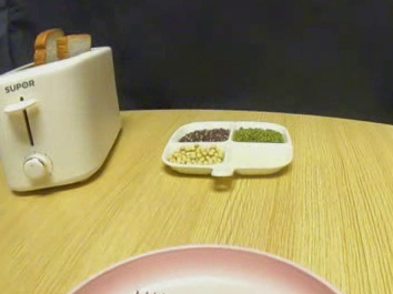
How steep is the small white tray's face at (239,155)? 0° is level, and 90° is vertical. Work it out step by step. Normal (right, down, forward): [-0.06, -0.92, -0.40]
Up: [-0.04, -0.92, -0.39]
Result: 1°.
